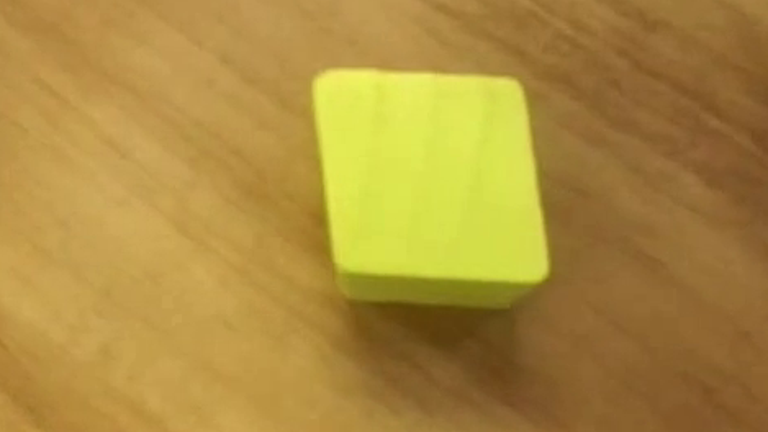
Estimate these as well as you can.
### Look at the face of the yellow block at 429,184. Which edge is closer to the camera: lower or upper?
the lower edge

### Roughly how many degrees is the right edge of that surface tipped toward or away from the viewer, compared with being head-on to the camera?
2° away from the viewer

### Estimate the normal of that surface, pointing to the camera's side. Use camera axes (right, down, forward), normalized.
(-0.01, -0.17, -0.99)

